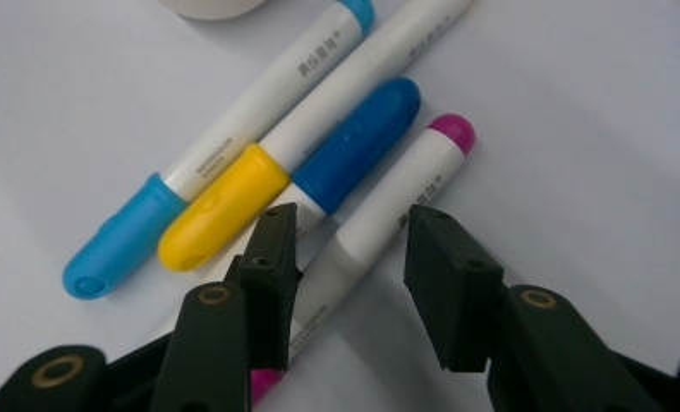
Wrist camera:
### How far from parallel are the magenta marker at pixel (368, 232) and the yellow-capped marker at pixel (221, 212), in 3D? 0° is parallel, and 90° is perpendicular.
5 deg

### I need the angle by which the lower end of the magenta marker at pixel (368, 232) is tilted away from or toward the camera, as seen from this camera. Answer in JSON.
{"direction": "toward", "degrees": 4}

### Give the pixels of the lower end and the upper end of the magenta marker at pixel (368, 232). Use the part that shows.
(274, 342) and (464, 119)

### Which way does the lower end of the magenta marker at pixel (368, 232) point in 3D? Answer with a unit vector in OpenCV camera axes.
(-0.65, 0.76, -0.07)

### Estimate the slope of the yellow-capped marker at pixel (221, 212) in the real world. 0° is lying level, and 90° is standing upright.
0 deg

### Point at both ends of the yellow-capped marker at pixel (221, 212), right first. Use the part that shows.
(273, 160) and (165, 267)

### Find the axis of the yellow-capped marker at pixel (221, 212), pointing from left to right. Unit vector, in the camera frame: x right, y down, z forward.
(0.71, -0.70, 0.06)

